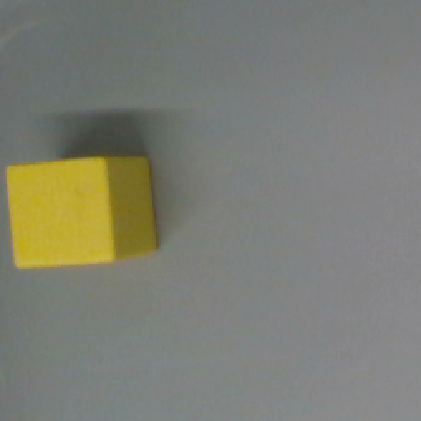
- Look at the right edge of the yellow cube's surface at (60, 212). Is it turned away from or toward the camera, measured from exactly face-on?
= toward the camera
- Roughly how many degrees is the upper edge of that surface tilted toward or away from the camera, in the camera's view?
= toward the camera by 3°
